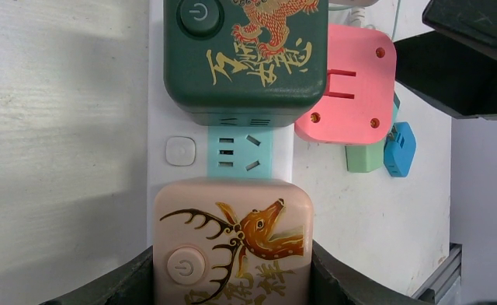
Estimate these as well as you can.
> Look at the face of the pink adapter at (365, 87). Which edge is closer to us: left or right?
Left.
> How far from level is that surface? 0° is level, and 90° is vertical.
34 degrees.
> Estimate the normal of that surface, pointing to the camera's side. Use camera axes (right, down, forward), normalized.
[0.14, -0.03, -0.99]
